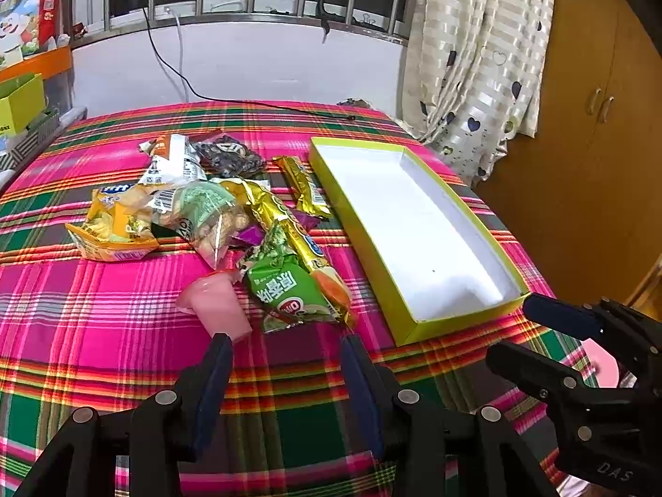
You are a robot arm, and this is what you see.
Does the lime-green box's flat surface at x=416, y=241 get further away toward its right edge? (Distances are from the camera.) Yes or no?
Yes
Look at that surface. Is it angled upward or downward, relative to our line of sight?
Up
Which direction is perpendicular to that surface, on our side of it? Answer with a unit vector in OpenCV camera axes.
[0.21, -0.71, -0.67]
